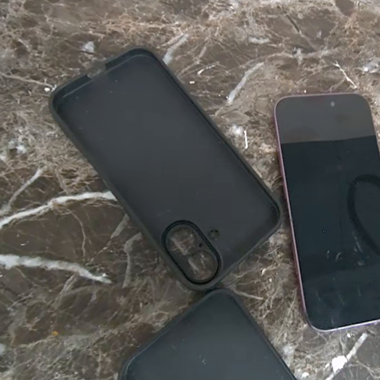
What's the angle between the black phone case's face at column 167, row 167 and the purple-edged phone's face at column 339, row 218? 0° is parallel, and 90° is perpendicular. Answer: 2°
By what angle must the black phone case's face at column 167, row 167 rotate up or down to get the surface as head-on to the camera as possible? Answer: Turn it down by 20°
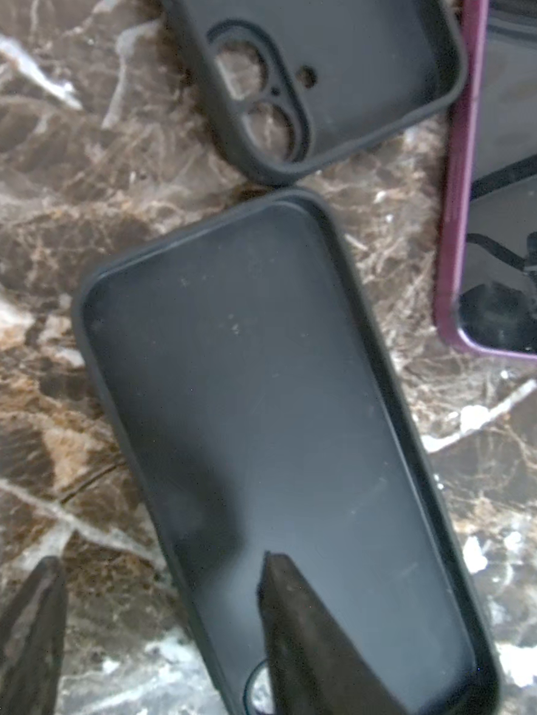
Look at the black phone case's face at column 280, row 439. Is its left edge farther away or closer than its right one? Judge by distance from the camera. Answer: Closer
